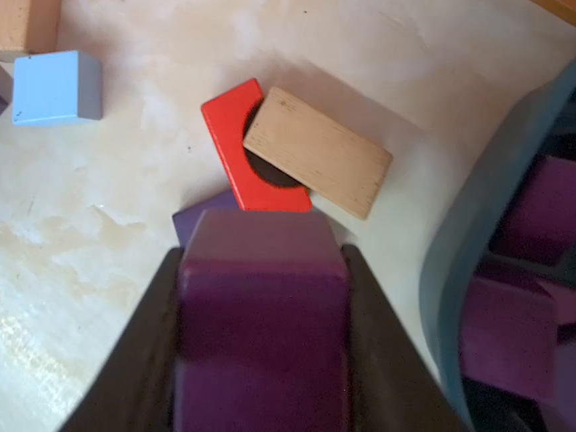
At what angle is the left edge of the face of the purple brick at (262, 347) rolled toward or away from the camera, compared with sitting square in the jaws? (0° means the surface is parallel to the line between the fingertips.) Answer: 1 degree away
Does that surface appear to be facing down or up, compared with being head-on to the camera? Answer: down
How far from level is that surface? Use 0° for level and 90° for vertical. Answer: 14 degrees
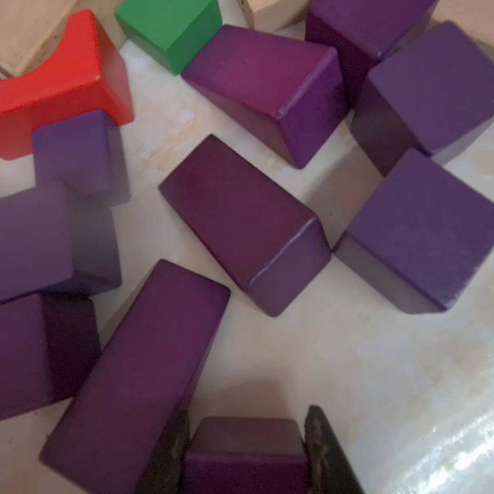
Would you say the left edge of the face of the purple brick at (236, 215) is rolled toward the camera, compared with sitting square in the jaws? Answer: no
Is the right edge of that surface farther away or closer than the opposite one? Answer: closer
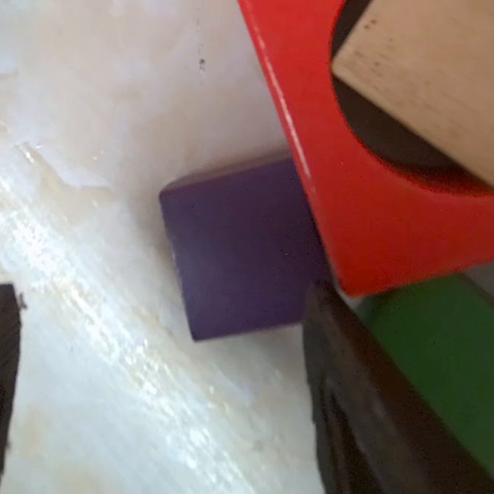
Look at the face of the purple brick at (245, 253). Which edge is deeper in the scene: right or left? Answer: left
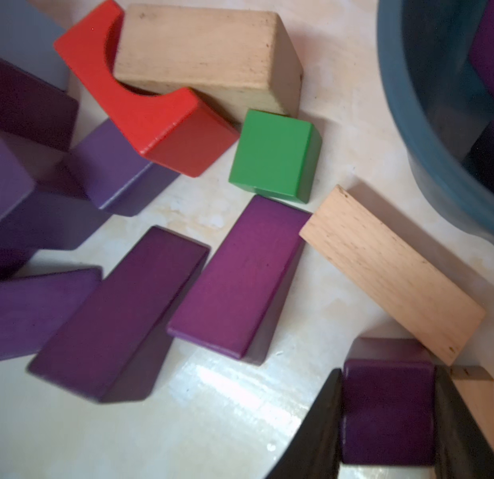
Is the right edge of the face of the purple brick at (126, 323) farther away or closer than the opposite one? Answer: closer
